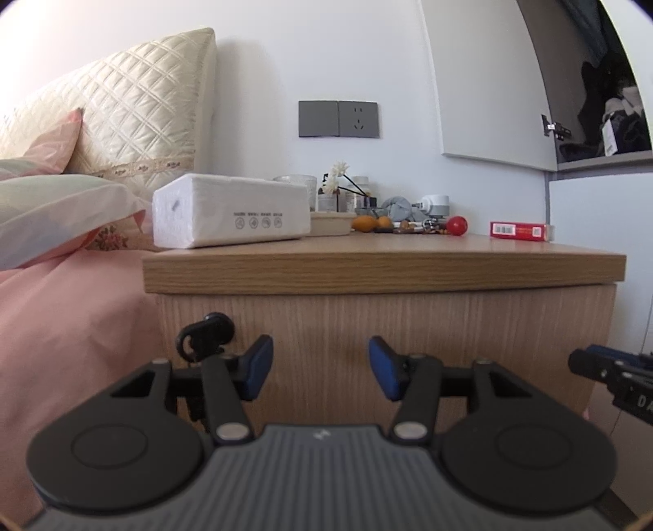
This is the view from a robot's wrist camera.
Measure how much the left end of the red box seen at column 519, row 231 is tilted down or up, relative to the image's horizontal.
Up by 4 deg.

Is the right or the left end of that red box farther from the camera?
Left.

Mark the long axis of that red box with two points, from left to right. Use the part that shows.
column 489, row 229 and column 550, row 233

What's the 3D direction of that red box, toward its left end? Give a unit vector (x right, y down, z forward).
x=-0.51, y=-0.11, z=0.85

